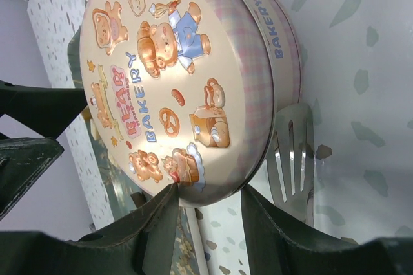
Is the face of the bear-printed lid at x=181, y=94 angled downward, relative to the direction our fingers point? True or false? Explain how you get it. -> Normal (right, down, forward): x=-0.63, y=0.26, z=-0.73
Fingers: x=0.02, y=-0.71, z=0.70
Result: False
